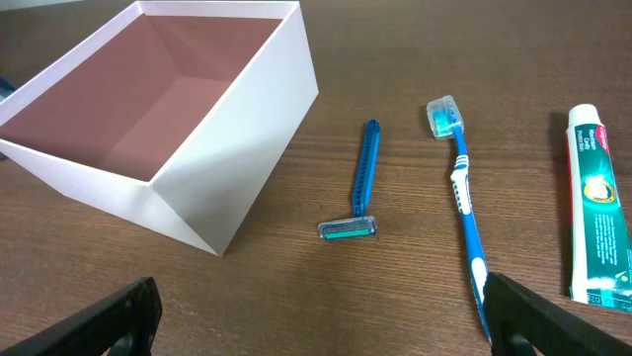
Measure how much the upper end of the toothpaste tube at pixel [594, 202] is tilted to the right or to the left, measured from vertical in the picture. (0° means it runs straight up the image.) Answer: 7 degrees to the left.
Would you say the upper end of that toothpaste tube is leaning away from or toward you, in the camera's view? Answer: Away from me.
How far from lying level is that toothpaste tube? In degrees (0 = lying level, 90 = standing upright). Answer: 3 degrees.
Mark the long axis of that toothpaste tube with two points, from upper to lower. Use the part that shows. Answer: [583, 104] and [607, 308]
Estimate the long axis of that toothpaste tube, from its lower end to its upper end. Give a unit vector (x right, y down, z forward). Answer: [0.32, -0.82, 0.48]
